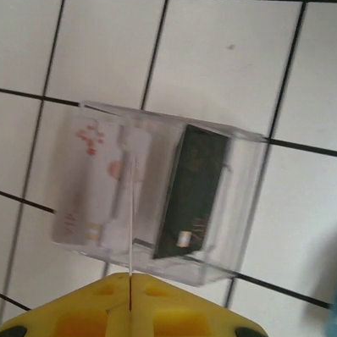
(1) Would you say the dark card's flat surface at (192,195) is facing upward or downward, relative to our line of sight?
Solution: downward
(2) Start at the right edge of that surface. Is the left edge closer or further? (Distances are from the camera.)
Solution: closer
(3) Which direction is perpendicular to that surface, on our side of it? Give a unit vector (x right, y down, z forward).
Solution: x=0.73, y=0.23, z=-0.64
